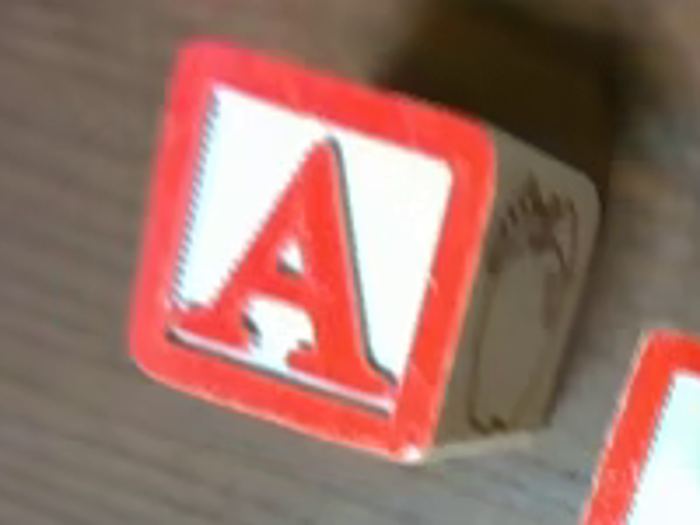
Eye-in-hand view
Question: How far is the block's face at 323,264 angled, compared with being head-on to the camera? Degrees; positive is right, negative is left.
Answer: -28

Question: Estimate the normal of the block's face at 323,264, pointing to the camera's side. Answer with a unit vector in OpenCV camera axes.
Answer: x=-0.46, y=-0.07, z=-0.89

